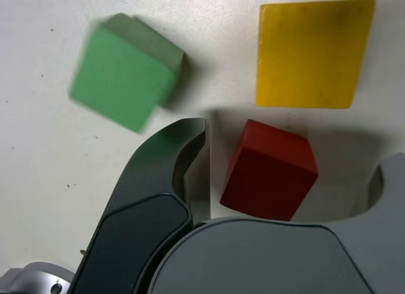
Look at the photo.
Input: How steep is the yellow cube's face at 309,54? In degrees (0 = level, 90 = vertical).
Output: 1°.
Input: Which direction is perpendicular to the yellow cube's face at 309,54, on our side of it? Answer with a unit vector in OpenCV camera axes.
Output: x=-0.20, y=0.45, z=-0.87
